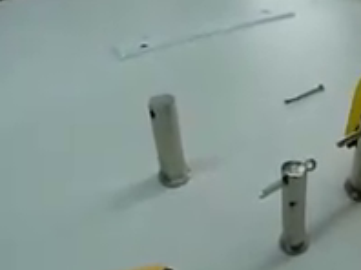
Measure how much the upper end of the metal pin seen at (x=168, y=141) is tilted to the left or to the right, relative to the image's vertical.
Left by 10°
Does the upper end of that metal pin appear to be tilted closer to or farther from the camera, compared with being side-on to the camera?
Closer
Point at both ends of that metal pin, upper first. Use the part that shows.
(x=160, y=94) and (x=177, y=187)
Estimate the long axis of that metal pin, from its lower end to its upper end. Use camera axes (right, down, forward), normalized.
[-0.12, -0.82, -0.56]
